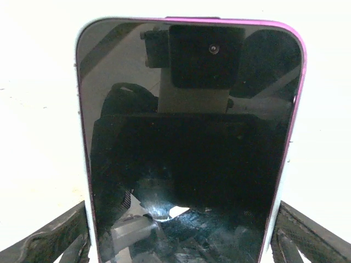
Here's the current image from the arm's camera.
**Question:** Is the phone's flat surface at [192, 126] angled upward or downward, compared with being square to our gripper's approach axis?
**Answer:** Up

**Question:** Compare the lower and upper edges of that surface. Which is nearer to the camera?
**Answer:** Upper

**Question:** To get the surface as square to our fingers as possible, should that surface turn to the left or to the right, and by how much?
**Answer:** Turn it right by 2°

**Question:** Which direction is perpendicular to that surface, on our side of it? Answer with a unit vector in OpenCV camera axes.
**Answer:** [-0.05, 0.25, -0.97]

